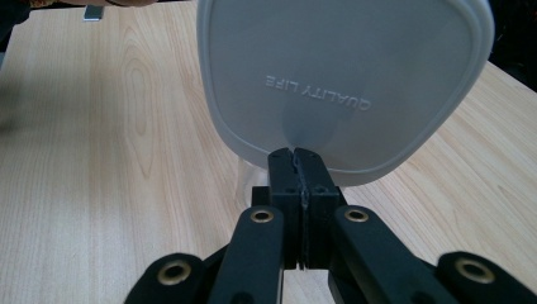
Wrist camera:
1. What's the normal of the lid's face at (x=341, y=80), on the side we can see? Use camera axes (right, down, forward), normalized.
[-0.19, 0.62, -0.76]
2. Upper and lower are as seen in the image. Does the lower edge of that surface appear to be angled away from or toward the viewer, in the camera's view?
away
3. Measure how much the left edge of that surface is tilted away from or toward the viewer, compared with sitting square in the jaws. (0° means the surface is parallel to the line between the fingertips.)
away by 11 deg
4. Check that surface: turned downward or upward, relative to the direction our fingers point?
down
